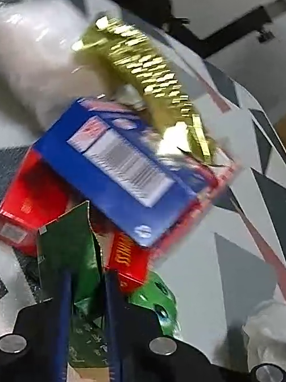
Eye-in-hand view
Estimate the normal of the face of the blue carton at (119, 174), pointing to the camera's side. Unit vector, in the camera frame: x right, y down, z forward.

[0.10, -0.31, -0.95]

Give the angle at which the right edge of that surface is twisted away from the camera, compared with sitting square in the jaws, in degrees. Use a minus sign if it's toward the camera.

-4

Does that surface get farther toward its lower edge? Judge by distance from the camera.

nope

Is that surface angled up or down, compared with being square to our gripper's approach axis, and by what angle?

34° up

